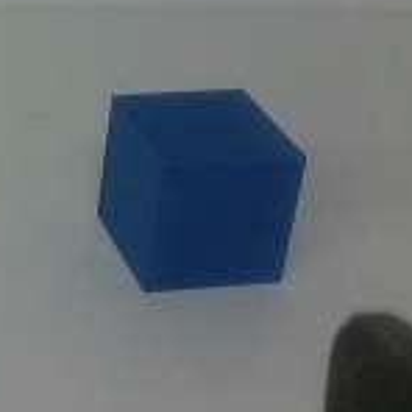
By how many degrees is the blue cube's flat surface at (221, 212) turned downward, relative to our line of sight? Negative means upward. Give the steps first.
Normal (right, down, forward): x=0.35, y=0.60, z=-0.72
Result: 40
